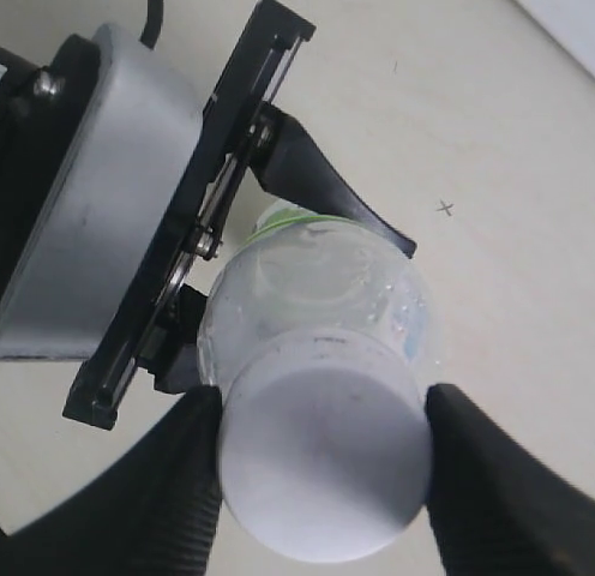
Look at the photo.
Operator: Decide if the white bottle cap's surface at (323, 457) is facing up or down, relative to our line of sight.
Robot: Down
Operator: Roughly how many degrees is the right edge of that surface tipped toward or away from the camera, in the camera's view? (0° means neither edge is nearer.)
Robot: 0 deg
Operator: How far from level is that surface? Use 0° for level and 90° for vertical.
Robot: 6 deg
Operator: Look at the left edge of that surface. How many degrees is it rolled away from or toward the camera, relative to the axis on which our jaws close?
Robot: 2 deg away from the camera
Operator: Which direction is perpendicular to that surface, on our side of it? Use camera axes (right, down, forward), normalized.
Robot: [-0.05, 0.13, -0.99]
